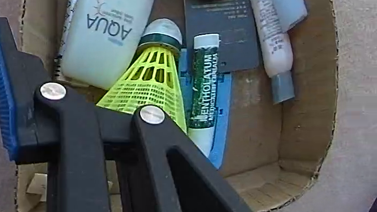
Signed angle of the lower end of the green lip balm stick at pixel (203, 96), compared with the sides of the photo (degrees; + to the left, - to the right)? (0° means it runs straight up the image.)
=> 4
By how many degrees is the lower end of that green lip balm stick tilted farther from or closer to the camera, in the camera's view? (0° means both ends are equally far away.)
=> farther by 3°
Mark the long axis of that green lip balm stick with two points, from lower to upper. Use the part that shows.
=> (196, 157) and (205, 33)
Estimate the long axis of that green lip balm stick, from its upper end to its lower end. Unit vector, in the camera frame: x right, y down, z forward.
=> (-0.01, 1.00, 0.08)
